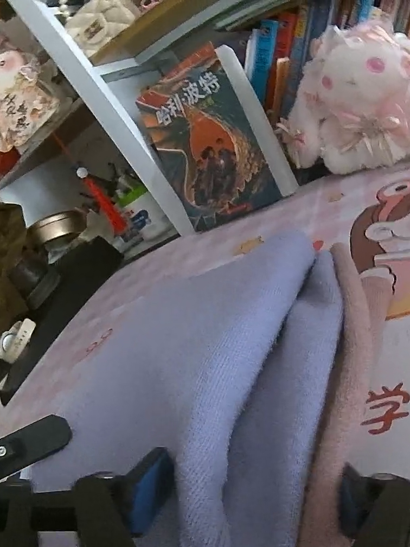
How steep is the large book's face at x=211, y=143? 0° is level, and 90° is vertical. 75°
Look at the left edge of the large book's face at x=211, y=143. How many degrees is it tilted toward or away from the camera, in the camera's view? Away by 39°
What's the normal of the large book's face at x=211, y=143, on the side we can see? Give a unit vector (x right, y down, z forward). [-0.63, 0.38, -0.67]
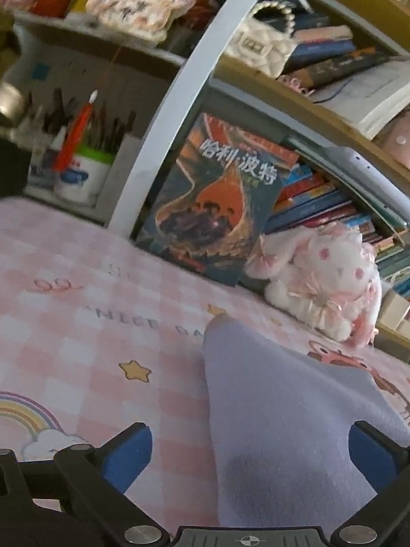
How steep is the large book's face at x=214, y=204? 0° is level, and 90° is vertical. 75°
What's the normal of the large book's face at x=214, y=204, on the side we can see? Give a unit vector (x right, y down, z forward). [-0.05, 0.00, -1.00]
